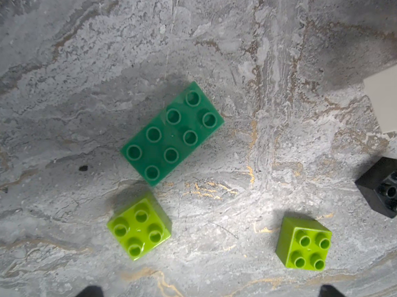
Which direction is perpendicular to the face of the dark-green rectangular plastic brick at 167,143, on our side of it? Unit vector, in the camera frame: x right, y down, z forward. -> (0.07, 0.09, -0.99)
